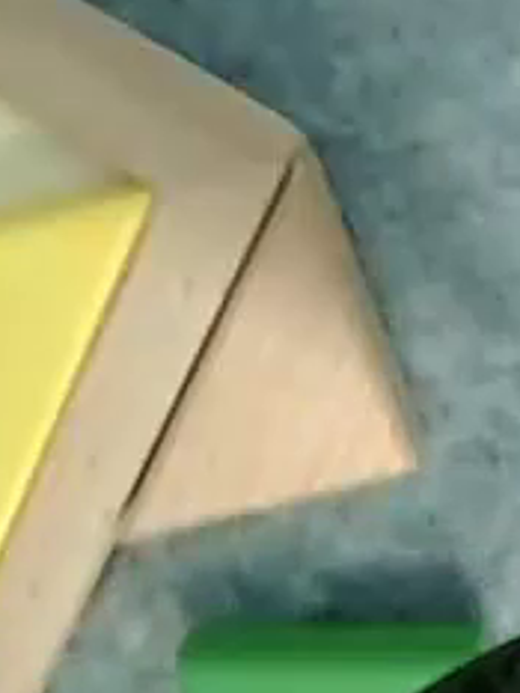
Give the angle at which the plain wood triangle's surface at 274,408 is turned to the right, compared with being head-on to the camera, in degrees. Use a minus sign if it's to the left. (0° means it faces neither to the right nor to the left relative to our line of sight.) -17
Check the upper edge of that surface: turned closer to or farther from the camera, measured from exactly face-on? Closer
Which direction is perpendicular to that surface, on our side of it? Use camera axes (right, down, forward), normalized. x=-0.26, y=0.44, z=-0.86
